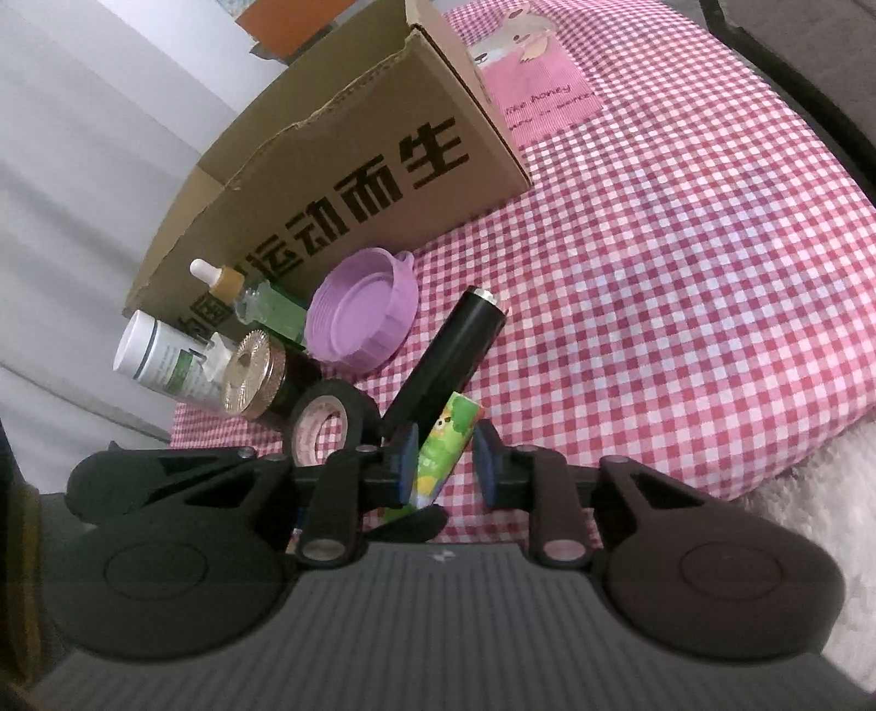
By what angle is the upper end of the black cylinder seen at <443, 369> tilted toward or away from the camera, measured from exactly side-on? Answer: 4 degrees toward the camera
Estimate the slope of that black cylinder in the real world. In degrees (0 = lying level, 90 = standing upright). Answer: 1 degree
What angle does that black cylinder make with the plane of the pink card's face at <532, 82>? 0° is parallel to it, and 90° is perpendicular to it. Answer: 1 degree
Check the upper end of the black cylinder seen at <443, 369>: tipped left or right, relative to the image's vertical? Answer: right
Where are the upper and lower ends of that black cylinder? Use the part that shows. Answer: <497, 298> and <388, 439>
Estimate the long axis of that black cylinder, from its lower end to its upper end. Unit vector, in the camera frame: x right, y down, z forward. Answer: (0.61, -0.79, -0.04)
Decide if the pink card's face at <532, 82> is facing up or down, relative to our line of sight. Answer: up
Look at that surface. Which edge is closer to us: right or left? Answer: the right edge
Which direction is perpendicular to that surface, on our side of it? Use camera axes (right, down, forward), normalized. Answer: (-0.57, -0.37, -0.73)
